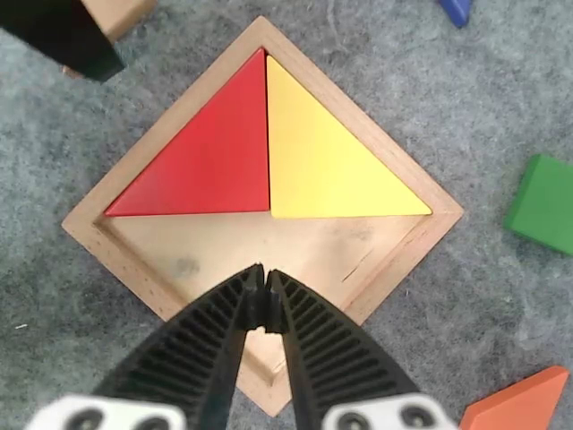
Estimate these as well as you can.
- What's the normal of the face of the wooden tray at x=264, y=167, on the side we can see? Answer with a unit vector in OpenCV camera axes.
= [0.02, 0.01, -1.00]
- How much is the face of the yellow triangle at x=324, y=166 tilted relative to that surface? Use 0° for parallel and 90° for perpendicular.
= 0 degrees
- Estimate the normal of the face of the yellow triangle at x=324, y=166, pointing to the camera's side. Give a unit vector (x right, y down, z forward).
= [0.02, 0.02, -1.00]
